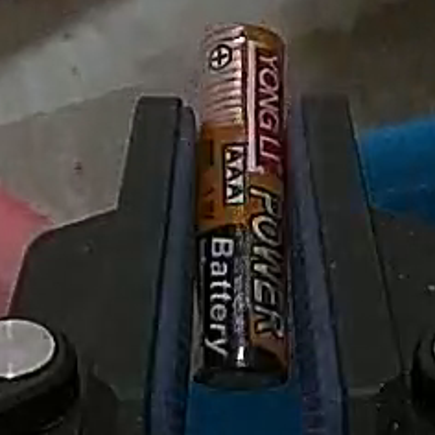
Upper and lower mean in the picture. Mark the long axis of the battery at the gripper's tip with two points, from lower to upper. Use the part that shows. (241, 386) and (242, 26)
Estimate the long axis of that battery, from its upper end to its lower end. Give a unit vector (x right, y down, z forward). x=-0.02, y=0.82, z=-0.57
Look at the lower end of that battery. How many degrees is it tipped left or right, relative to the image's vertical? 0 degrees
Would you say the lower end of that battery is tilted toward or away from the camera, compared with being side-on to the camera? toward the camera
